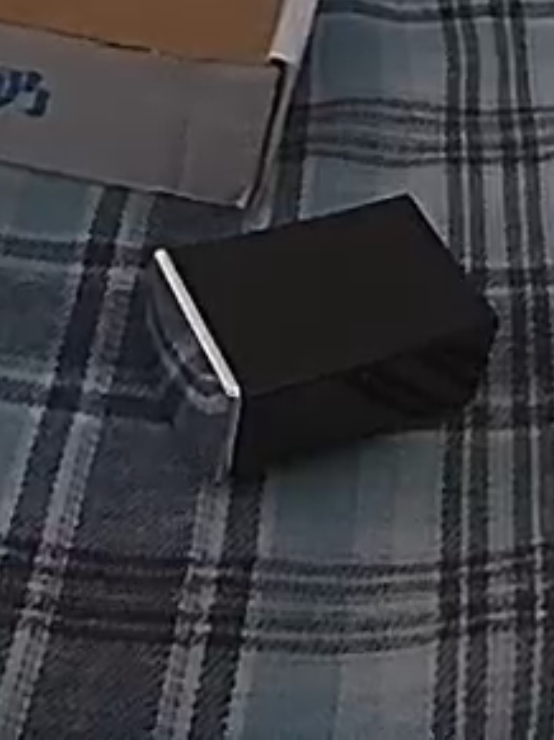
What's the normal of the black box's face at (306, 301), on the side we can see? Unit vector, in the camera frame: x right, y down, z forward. (0.22, -0.50, -0.84)
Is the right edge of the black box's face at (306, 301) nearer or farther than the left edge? Farther.
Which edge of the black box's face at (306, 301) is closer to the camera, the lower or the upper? Lower.
